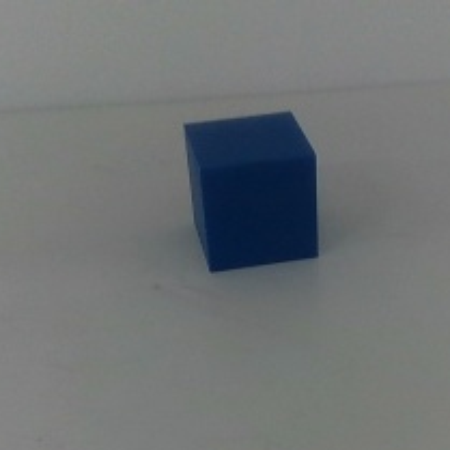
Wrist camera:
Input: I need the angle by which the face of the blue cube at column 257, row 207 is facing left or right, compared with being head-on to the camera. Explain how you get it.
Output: Normal (right, down, forward): x=0.17, y=0.50, z=-0.85
Result: 13° right
